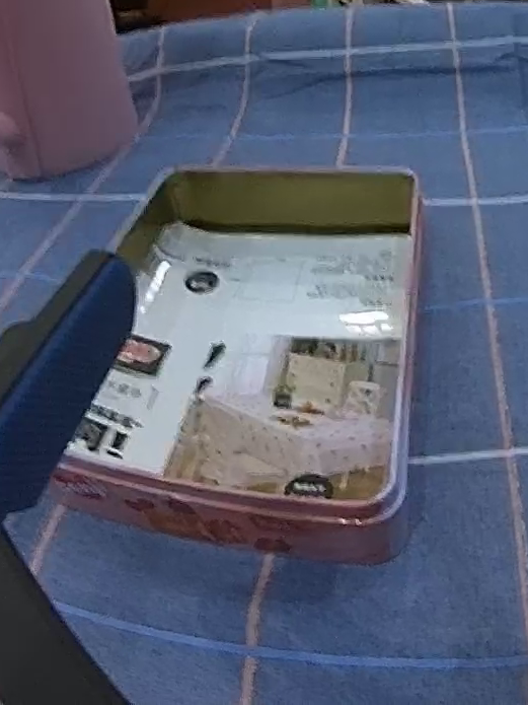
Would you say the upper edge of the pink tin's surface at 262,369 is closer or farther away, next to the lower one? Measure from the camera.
Farther away
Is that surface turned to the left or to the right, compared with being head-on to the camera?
Left
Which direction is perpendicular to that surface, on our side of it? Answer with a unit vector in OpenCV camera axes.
(-0.16, -0.66, -0.73)
